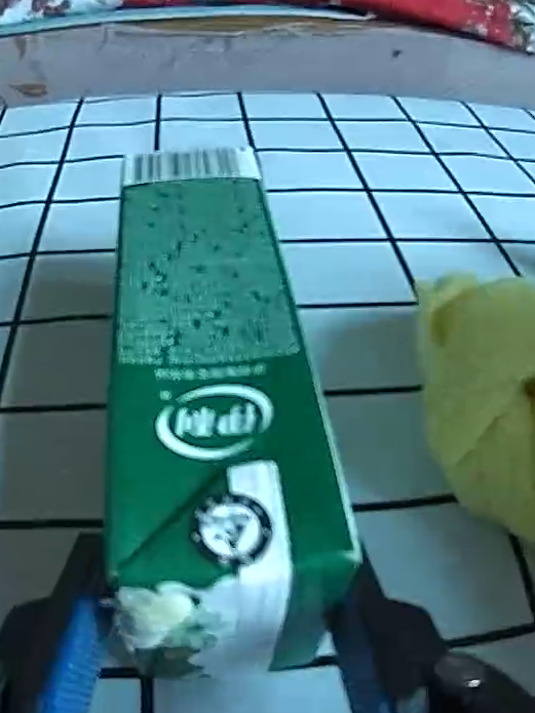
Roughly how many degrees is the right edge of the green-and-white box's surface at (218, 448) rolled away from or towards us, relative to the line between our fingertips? 4° towards us
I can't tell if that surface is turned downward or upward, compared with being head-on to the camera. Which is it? upward
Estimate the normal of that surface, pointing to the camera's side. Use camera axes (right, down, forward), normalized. [0.02, -0.65, -0.76]
